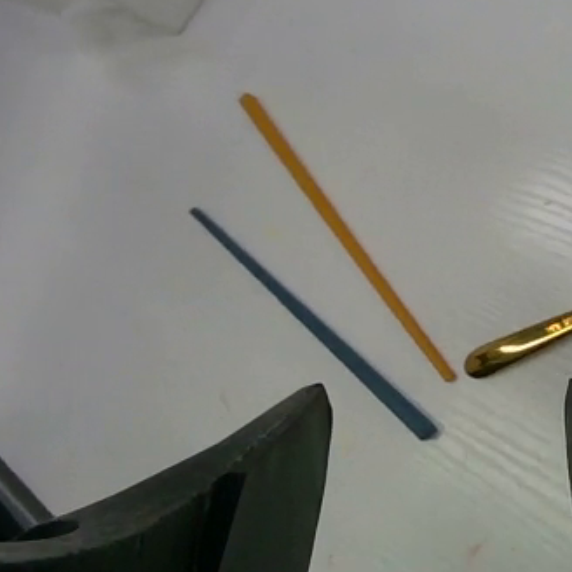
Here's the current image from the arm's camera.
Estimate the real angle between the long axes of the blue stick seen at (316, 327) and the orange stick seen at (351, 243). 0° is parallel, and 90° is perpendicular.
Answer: 13 deg
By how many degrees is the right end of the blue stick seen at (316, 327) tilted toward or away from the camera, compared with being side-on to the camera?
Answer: toward by 38 deg
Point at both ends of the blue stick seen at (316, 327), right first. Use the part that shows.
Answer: (433, 438) and (193, 209)
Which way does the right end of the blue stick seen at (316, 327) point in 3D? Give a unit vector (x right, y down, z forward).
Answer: (0.55, 0.53, -0.64)
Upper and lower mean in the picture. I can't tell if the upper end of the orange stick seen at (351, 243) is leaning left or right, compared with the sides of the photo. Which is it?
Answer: left
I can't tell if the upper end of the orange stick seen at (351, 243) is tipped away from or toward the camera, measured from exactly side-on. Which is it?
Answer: away
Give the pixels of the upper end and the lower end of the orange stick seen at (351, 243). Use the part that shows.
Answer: (243, 95) and (451, 381)
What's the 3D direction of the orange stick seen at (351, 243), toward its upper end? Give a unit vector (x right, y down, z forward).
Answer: (-0.44, -0.71, 0.55)
